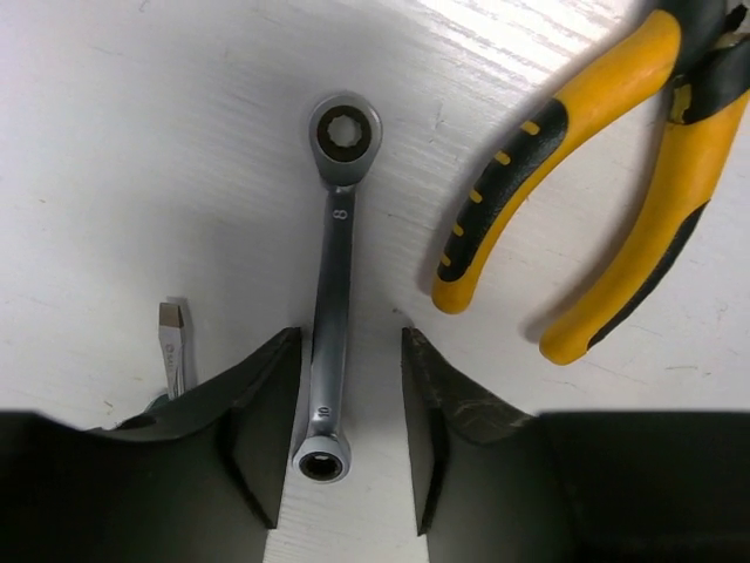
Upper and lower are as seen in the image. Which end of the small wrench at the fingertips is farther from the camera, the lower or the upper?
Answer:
Lower.
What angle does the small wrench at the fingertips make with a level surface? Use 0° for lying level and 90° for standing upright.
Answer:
2 degrees.
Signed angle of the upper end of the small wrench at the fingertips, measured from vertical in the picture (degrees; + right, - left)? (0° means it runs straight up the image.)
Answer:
4
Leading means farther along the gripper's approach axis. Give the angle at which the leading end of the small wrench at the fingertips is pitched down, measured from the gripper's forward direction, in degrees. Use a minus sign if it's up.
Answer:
-66
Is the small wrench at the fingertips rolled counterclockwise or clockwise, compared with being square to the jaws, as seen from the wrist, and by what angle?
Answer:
Clockwise by 6 degrees.
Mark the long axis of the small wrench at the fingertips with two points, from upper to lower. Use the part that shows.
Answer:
(348, 93) and (319, 482)
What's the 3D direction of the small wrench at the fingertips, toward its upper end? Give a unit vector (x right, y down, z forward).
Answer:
x=0.11, y=-0.89, z=-0.44
